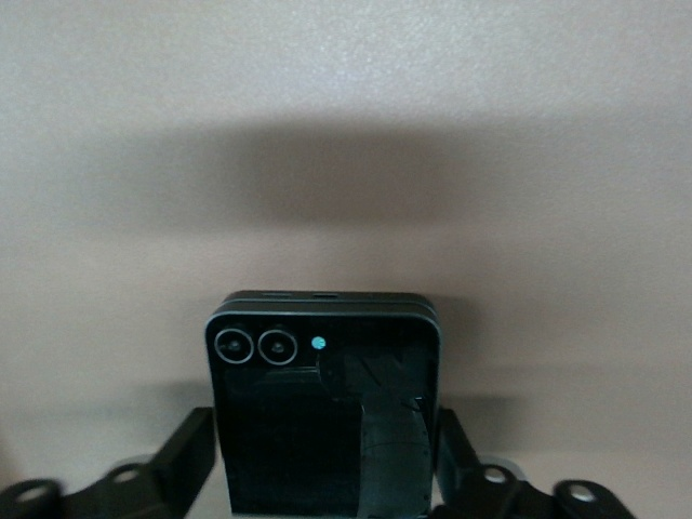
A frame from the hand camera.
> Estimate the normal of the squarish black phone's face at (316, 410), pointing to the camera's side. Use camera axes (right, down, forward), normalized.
x=-0.06, y=0.30, z=-0.95
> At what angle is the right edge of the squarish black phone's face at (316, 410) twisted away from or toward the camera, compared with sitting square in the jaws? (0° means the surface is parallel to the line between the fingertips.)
Toward by 3°
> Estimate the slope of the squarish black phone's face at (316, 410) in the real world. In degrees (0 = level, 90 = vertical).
2°
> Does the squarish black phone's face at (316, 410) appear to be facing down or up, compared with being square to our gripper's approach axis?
Down
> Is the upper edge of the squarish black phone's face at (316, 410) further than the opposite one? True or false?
False
